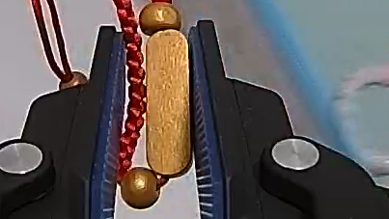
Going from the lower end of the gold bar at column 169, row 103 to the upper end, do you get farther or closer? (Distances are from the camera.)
Farther.
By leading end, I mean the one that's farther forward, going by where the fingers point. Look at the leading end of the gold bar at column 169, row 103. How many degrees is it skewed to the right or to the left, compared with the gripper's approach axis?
To the left by 4 degrees.
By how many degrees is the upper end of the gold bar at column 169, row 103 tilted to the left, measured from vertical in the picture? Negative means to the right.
4
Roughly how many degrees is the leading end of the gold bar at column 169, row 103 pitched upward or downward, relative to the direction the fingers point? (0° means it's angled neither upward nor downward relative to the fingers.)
Upward by 36 degrees.
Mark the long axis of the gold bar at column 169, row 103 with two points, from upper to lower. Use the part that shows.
column 163, row 30 and column 174, row 176
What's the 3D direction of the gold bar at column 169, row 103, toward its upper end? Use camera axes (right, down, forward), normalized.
x=-0.09, y=-0.94, z=0.32
